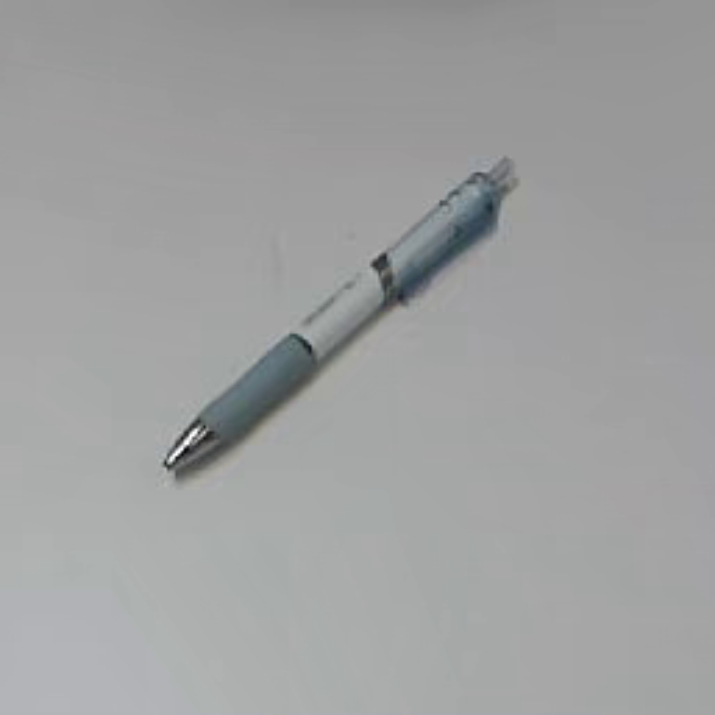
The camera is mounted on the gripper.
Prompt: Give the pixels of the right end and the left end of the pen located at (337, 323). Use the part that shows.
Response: (517, 168) and (167, 467)

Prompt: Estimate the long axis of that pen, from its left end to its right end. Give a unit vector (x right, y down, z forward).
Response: x=0.68, y=-0.58, z=0.44

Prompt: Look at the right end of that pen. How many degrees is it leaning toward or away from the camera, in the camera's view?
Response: 27° away.

